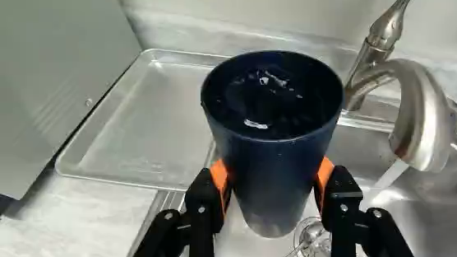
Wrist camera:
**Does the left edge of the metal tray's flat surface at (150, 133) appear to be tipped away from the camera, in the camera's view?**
Yes.

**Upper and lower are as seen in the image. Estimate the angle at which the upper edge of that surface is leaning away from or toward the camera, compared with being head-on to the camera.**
Away from the camera by 37°.

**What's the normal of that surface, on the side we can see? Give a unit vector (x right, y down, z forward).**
[-0.11, -0.58, -0.81]

